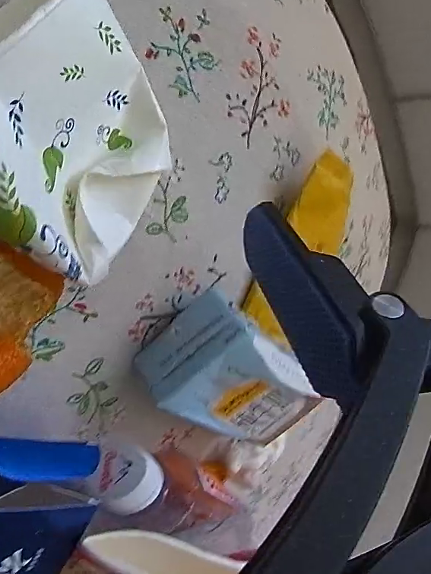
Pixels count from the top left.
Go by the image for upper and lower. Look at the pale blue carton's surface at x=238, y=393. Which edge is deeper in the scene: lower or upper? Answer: lower
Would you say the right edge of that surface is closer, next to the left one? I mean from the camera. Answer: nope
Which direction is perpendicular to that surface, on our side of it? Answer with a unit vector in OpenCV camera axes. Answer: (0.58, 0.49, -0.65)
